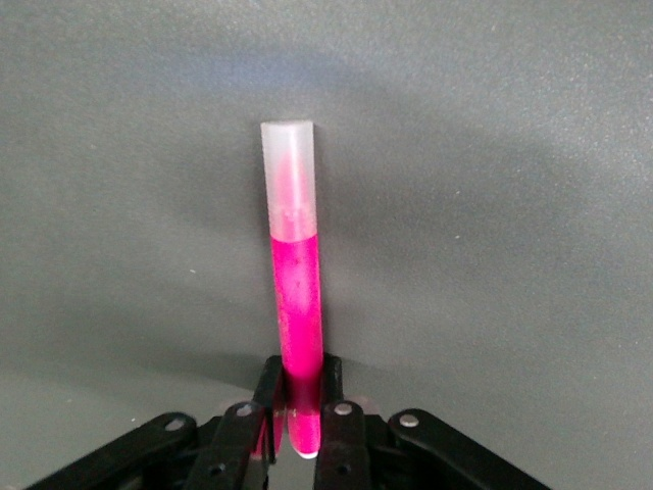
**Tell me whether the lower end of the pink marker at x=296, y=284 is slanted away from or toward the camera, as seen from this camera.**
Away.

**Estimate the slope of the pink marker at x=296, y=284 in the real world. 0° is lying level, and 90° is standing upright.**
2°.

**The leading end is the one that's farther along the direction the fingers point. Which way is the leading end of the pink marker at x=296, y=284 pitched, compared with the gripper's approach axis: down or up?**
Down.

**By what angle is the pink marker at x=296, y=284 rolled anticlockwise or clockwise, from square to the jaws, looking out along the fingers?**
0°.

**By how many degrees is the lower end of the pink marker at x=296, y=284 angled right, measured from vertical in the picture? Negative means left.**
4

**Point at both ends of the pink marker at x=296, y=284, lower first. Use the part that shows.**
x=307, y=458 and x=286, y=122

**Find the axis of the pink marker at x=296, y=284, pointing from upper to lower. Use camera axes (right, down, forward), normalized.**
x=0.03, y=0.94, z=0.35

